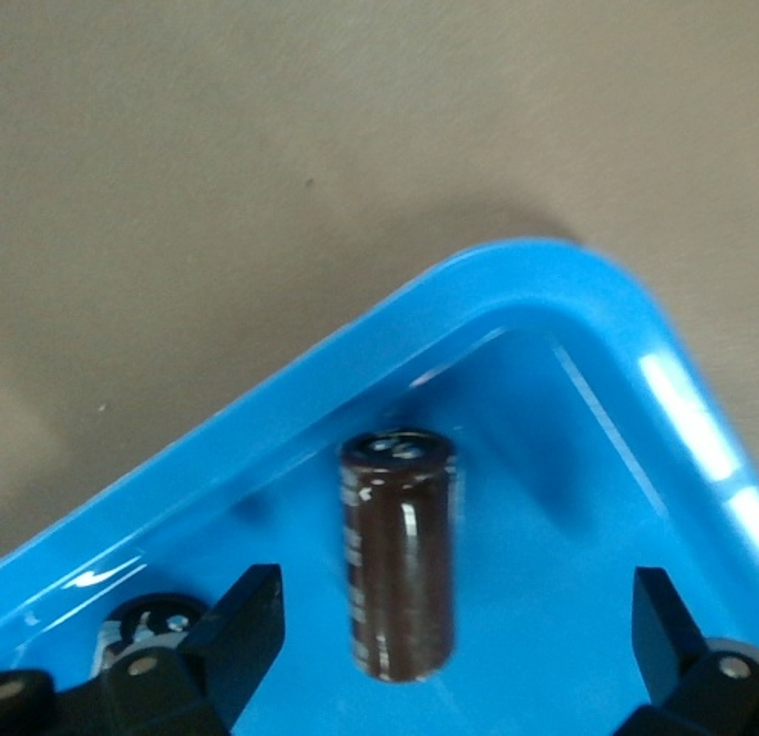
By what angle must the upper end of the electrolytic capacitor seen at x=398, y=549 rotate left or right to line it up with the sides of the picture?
Turn it 1 degree right
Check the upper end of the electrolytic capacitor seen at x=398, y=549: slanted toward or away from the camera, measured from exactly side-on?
Toward the camera
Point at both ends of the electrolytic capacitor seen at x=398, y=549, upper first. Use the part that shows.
x=395, y=428 and x=401, y=683
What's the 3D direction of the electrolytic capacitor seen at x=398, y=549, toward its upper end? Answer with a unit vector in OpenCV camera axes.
x=-0.02, y=-0.98, z=-0.21
